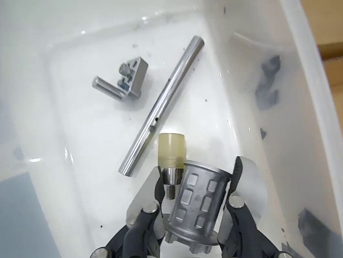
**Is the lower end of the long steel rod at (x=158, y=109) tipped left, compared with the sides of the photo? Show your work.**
Ends: lower (x=123, y=174); upper (x=199, y=36)
Result: Yes

